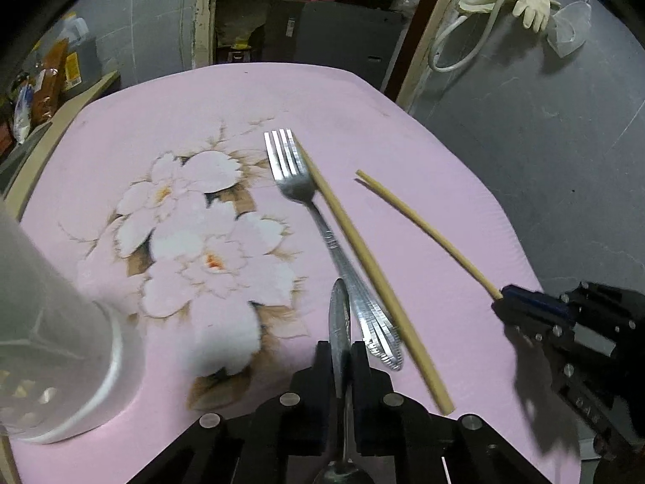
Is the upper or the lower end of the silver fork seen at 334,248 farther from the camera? The upper end
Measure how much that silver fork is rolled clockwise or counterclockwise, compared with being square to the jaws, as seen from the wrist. 32° counterclockwise
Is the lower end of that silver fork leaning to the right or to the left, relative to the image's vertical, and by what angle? 29° to the right
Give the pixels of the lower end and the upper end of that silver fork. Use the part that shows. 400,368 and 267,131
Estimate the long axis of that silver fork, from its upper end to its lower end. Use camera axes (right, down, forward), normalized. [0.42, 0.78, -0.46]
